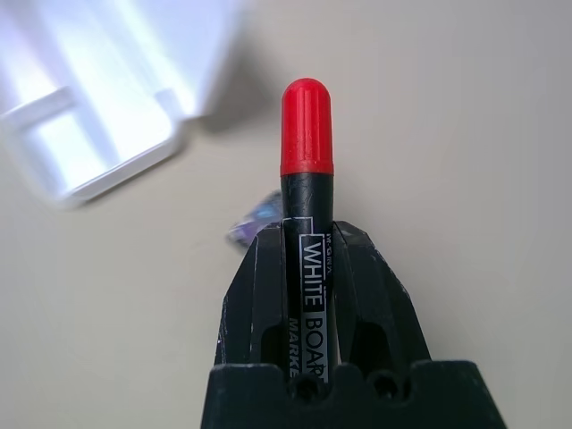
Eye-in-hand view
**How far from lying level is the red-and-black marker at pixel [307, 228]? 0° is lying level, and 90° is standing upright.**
3 degrees

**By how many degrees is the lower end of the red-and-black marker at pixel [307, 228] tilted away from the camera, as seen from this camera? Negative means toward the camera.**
-8

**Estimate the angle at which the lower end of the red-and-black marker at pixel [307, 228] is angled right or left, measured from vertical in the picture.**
Right by 1 degree

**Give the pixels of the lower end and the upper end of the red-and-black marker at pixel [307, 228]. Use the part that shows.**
[309, 381] and [304, 78]

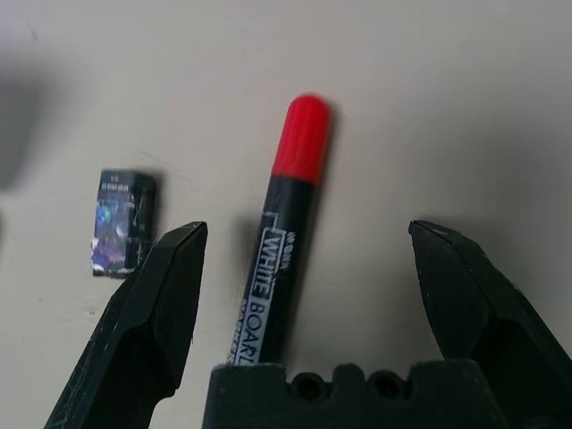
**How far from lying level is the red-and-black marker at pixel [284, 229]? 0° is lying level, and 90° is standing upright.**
0 degrees

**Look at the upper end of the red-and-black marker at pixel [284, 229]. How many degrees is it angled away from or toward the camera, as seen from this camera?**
Away by 3 degrees

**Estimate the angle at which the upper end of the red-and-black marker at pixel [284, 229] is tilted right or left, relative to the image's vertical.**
Right by 12 degrees

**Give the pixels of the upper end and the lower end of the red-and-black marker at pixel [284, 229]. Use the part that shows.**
[313, 95] and [254, 368]

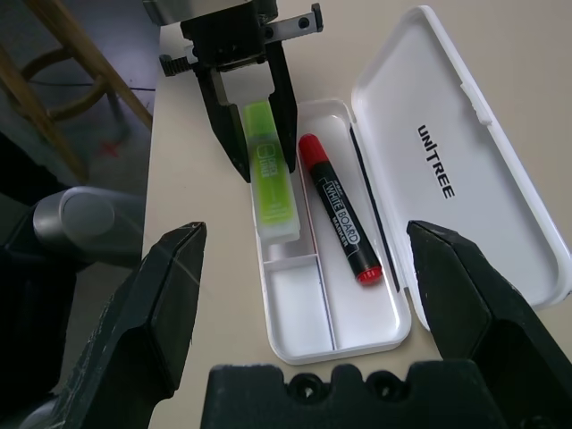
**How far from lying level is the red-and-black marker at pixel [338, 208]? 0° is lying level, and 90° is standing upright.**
0 degrees

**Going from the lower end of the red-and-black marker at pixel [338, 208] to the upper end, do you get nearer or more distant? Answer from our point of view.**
More distant

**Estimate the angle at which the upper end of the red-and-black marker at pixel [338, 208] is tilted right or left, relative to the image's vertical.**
Left by 25 degrees

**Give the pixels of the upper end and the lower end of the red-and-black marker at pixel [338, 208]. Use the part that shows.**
[303, 135] and [373, 283]

